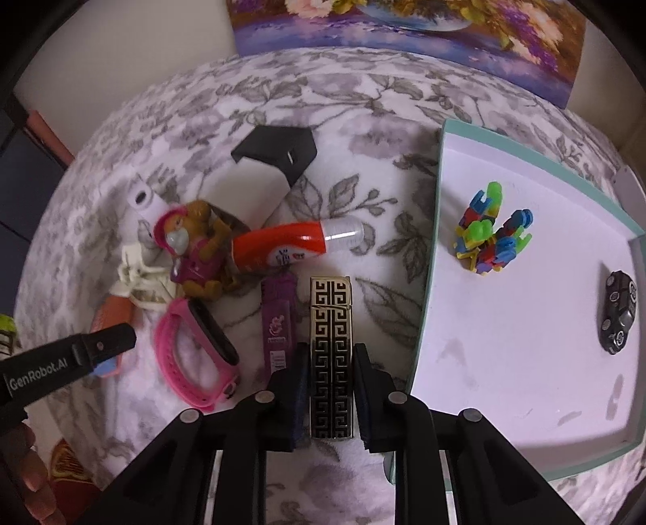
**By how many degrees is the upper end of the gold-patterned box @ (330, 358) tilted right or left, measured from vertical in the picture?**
left by 1°

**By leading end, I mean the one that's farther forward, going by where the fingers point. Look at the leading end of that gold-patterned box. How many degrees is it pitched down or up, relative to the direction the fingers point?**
up by 61°

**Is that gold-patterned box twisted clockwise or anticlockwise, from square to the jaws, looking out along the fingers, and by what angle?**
anticlockwise by 1°

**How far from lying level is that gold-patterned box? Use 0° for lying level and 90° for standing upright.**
3°

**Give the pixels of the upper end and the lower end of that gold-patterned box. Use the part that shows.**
(329, 276) and (331, 438)

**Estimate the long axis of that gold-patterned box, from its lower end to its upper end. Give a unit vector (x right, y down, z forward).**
(0.00, -0.95, 0.33)

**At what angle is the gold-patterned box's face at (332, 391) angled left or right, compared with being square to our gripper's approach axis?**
right by 1°

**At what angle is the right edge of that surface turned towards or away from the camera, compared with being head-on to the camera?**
away by 2°

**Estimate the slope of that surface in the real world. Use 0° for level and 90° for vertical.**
10°

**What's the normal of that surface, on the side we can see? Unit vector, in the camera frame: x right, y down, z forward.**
(0.00, -0.29, -0.96)

